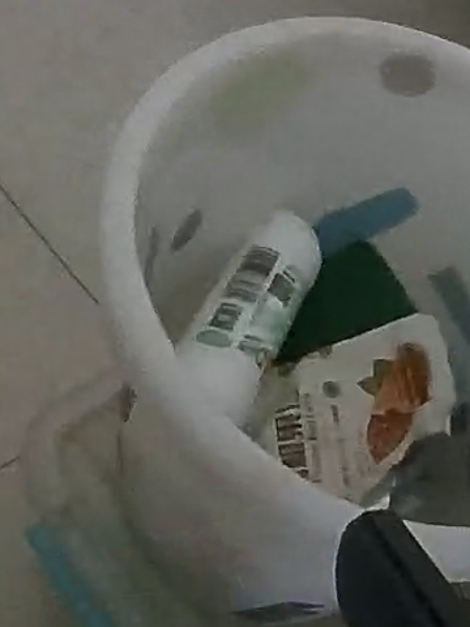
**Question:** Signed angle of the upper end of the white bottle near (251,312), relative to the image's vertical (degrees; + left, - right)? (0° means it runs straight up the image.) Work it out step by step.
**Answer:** Ends: upper (298,216); lower (202,407)
Result: -27

